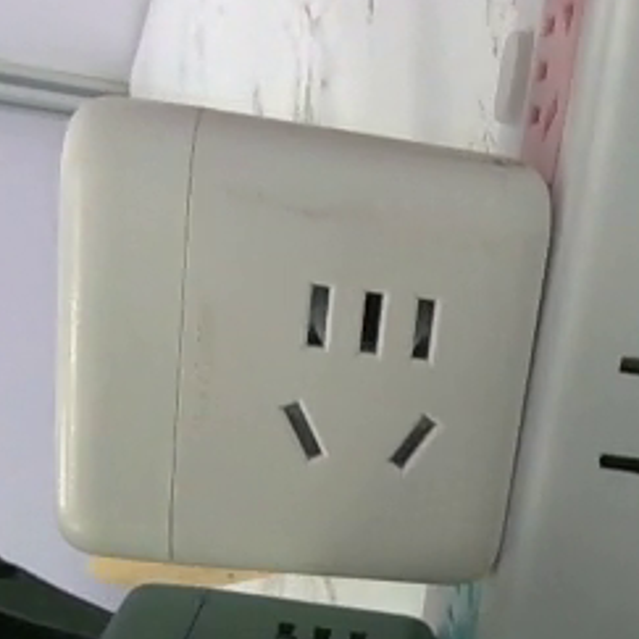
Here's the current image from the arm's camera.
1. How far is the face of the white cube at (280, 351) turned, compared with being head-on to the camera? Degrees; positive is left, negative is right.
4
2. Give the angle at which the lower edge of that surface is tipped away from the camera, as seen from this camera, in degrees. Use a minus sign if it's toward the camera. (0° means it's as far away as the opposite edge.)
7
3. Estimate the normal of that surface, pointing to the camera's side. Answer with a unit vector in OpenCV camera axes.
[-0.03, 0.10, -1.00]
